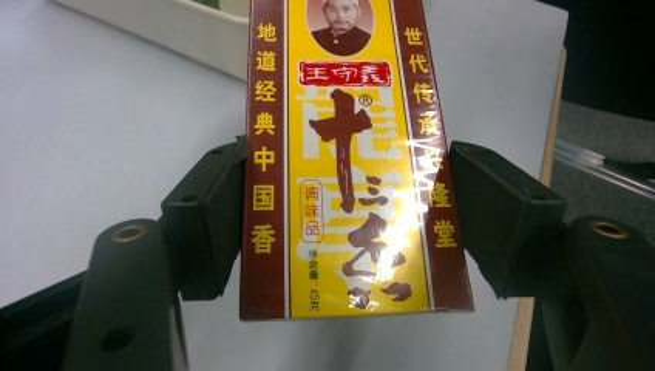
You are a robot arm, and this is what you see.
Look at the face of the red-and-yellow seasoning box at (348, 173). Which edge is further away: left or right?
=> The right edge.
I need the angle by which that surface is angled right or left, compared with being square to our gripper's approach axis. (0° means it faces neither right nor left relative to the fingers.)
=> Right by 7°.
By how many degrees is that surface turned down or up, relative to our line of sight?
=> Up by 20°.
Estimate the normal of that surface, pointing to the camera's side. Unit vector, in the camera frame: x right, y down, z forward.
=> x=0.10, y=-0.31, z=-0.95
